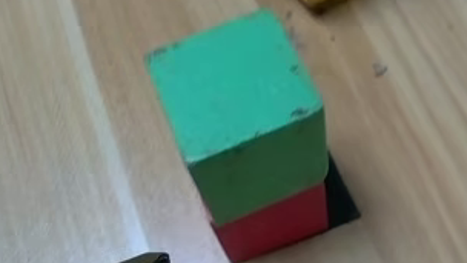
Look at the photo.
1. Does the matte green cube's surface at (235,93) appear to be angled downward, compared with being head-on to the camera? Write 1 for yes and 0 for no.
0
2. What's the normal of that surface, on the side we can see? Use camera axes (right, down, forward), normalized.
x=-0.20, y=-0.56, z=-0.80
